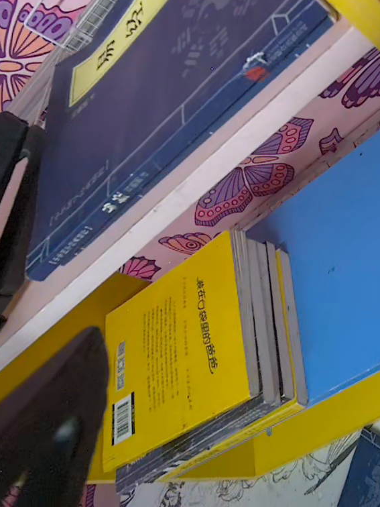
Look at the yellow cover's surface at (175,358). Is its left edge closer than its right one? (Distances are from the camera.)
no
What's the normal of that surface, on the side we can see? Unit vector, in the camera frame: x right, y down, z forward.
x=-0.79, y=-0.18, z=-0.58
